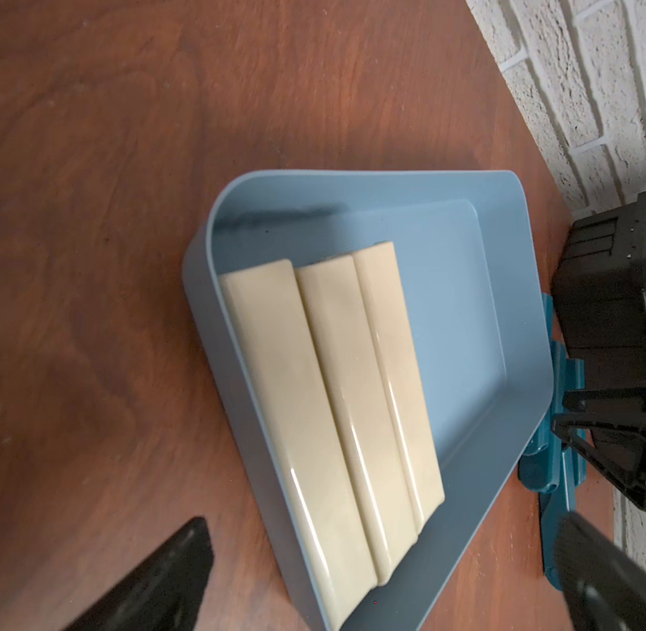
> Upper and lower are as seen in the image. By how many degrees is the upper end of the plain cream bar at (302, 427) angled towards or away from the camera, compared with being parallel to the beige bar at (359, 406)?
1° towards.
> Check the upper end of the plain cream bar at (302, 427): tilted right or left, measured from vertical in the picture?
Left.
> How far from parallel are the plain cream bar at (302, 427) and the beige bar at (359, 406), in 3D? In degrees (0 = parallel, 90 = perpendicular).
1°.
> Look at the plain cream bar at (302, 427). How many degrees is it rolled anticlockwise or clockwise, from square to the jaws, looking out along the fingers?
12° anticlockwise.
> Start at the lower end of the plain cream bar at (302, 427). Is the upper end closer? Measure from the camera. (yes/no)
Yes.
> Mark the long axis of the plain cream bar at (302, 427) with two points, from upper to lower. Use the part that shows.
(258, 265) and (355, 619)
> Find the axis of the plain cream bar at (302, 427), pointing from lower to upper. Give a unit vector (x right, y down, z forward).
x=-0.24, y=-0.96, z=-0.15
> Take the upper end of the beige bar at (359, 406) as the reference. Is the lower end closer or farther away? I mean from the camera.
Farther away.
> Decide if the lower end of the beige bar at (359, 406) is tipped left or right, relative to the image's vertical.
Right.
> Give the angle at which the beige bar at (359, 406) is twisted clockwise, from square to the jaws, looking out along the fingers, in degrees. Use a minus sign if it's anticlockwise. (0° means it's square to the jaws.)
-13
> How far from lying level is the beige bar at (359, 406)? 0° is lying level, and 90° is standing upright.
2°.
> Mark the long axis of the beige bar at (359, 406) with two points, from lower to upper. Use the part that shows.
(401, 577) and (324, 260)
